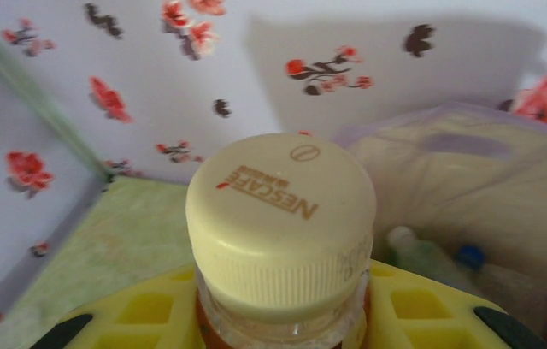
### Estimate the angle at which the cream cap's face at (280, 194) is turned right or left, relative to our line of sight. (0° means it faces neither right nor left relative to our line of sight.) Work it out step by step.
Normal (right, down, forward): [-0.02, -0.78, -0.63]
Result: 1 degree left

